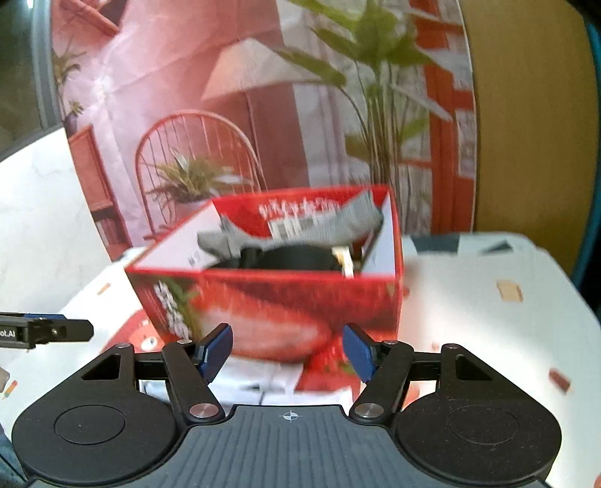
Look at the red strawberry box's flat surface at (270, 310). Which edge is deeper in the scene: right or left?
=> left
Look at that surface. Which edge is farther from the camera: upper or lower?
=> lower
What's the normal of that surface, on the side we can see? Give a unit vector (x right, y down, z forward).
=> x=-0.26, y=0.48, z=-0.84
